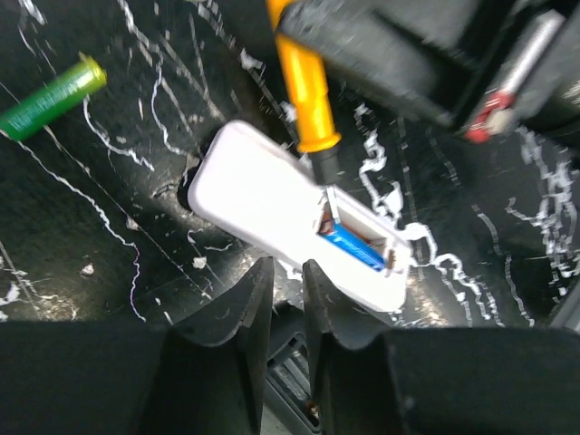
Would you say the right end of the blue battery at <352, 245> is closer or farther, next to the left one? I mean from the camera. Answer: Farther.
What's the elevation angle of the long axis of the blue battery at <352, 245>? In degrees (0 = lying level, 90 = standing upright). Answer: 3°.
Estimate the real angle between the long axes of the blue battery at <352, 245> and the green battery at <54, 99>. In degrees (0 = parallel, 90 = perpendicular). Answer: 73°.
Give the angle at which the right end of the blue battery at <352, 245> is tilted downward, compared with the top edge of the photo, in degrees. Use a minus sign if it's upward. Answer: 34
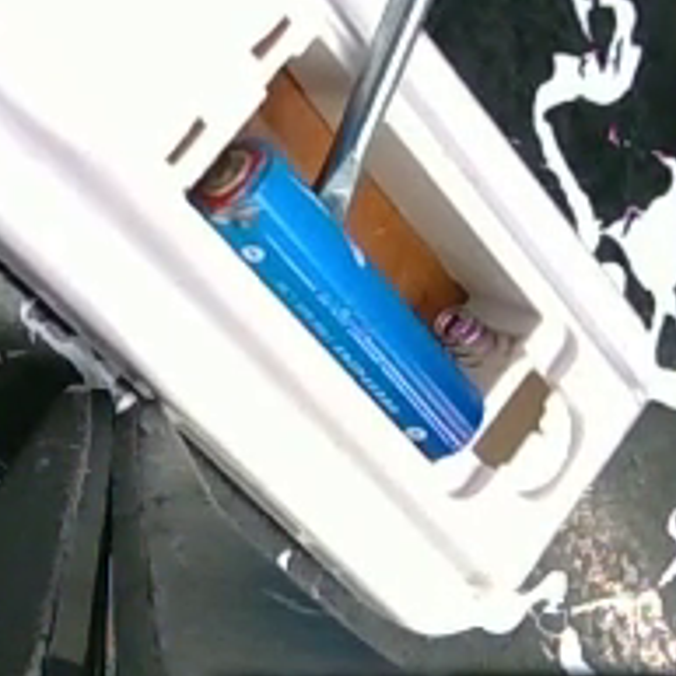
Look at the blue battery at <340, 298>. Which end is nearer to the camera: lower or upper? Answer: Upper.
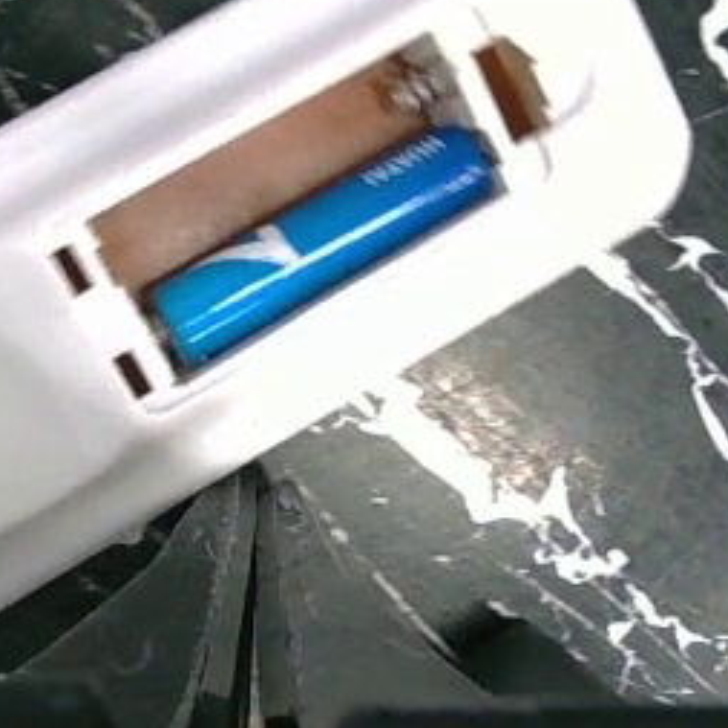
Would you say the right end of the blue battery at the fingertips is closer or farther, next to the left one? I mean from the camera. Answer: Farther.
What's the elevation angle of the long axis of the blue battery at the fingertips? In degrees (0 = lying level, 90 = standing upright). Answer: 2°.
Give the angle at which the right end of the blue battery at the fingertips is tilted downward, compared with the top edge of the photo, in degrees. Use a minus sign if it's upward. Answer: -32
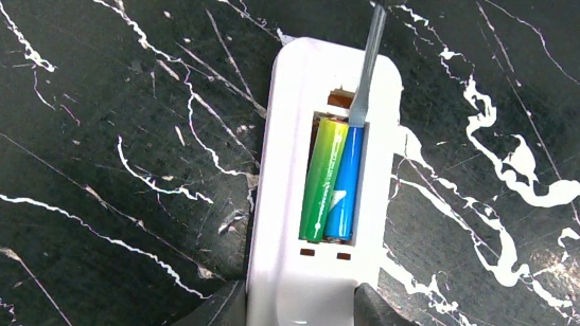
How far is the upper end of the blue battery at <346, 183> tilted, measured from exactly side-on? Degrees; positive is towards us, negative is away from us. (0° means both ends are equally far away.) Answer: -7
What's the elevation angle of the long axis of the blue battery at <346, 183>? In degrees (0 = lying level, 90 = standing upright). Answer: 3°.
